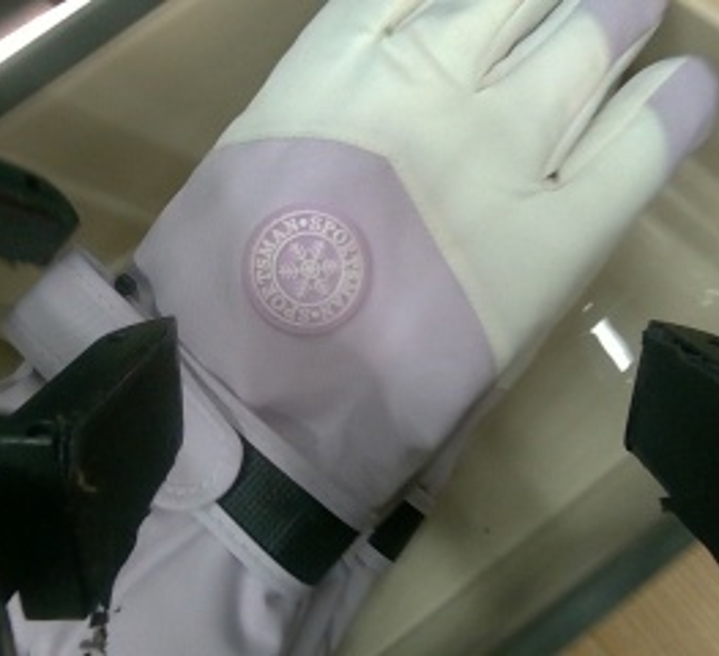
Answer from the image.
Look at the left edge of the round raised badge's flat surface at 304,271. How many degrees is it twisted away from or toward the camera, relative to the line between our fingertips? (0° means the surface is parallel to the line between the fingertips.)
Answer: toward the camera by 3°
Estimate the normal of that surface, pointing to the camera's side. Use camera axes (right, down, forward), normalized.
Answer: (0.08, -0.01, -1.00)
